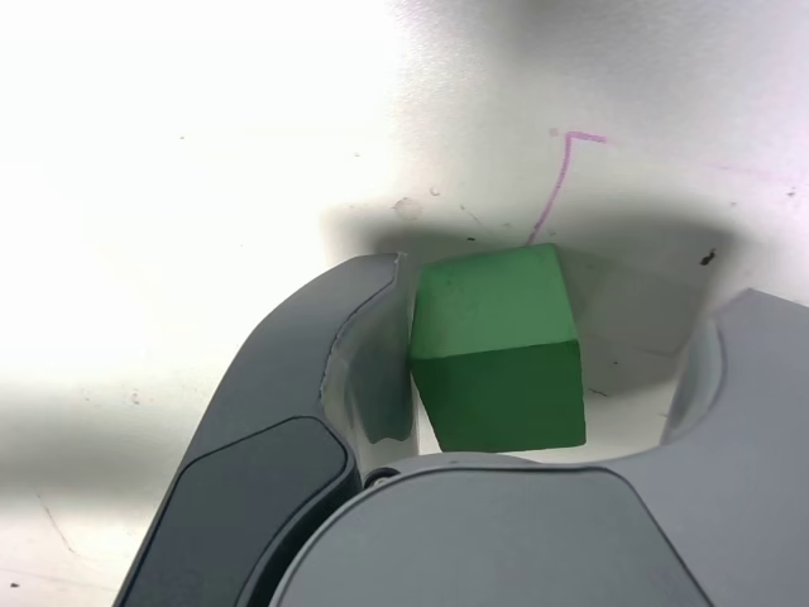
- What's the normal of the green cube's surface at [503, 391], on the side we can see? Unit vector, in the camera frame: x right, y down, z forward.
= x=-0.10, y=0.56, z=-0.82
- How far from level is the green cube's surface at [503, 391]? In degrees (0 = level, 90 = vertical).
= 5 degrees.
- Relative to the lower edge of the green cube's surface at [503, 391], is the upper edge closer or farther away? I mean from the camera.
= Closer.
